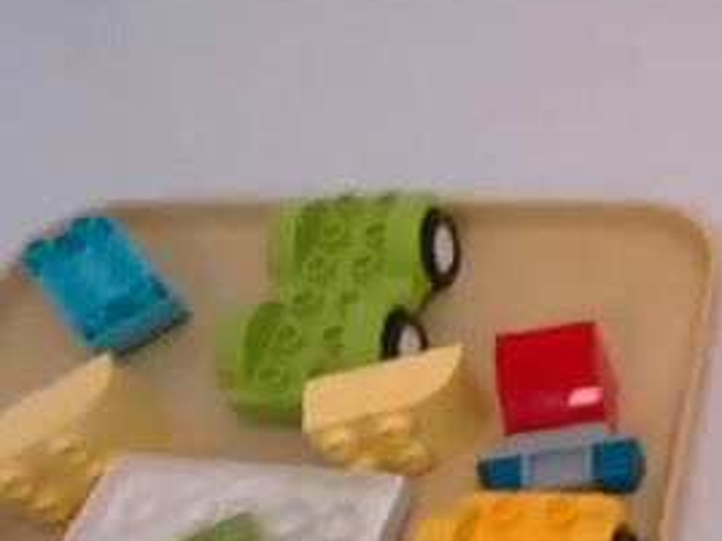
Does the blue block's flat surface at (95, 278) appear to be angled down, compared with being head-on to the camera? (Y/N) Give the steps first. Normal (right, down, forward): [-0.34, -0.64, -0.69]
Result: N
